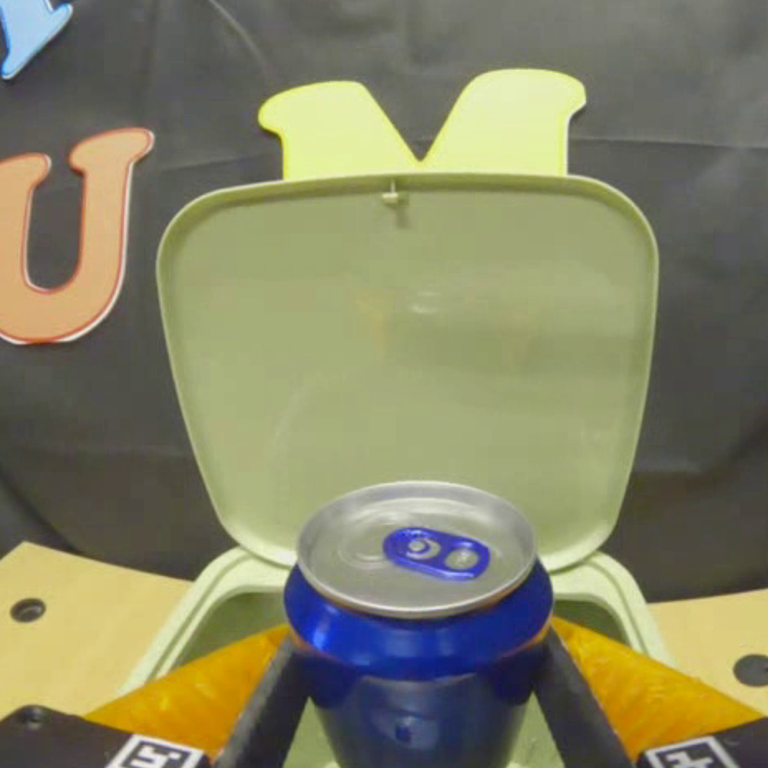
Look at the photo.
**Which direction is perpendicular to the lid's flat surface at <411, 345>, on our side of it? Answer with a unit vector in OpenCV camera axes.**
[-0.13, 0.38, -0.92]

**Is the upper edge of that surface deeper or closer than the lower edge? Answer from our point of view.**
Closer

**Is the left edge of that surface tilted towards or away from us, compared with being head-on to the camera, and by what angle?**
Away by 5 degrees

